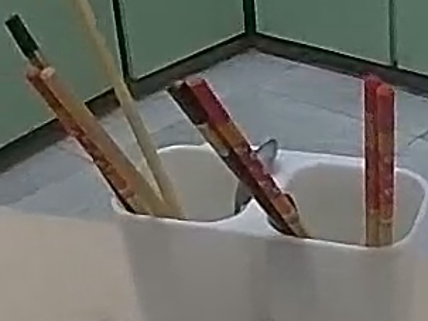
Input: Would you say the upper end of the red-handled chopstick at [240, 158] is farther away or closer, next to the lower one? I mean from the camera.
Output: Closer.
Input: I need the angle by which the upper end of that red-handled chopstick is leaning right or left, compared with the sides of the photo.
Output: Left by 37°.
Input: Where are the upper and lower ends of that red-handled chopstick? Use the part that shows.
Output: [180, 77] and [300, 238]
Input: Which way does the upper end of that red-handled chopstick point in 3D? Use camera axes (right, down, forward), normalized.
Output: (-0.46, -0.59, -0.66)
